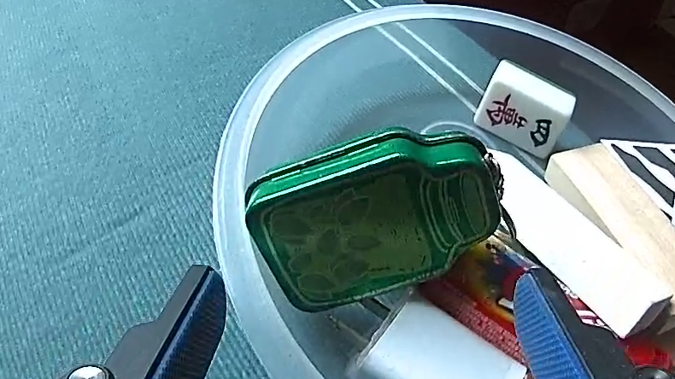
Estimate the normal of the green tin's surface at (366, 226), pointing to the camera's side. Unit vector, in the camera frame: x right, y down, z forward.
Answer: [0.00, 0.38, -0.93]
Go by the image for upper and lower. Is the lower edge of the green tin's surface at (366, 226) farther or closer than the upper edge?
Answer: Farther.
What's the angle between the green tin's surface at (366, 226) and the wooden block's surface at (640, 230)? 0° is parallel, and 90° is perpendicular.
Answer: 67 degrees.
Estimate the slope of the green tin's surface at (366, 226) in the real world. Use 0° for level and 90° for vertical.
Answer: 61 degrees.
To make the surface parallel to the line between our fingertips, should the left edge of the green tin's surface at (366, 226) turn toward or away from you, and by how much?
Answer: Turn it away from me by 2 degrees.
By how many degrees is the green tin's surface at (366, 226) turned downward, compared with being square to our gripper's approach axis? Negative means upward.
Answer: 1
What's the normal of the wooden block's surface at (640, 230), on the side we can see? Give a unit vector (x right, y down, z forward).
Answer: [-0.03, -0.71, -0.70]
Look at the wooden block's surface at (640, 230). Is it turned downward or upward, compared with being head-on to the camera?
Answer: Up.
